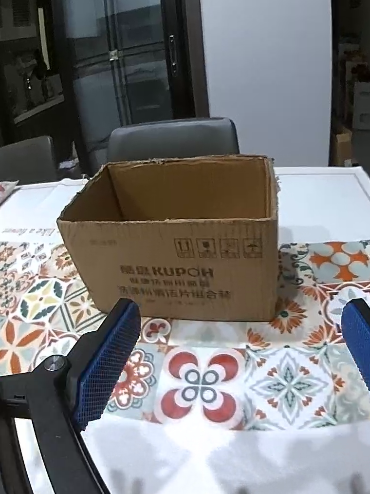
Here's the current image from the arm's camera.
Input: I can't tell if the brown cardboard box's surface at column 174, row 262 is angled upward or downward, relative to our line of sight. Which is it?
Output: down
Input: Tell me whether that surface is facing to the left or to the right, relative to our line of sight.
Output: left
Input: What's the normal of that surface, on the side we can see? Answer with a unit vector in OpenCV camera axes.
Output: x=-0.20, y=0.65, z=-0.73
